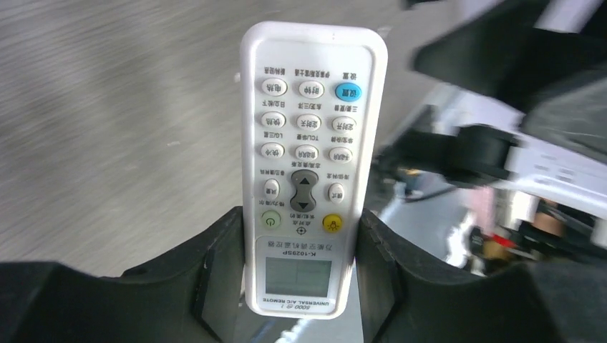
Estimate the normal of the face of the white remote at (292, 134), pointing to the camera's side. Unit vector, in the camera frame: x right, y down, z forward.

x=0.00, y=0.39, z=-0.92

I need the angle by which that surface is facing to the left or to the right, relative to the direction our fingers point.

0°

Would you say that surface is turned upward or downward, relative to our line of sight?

downward

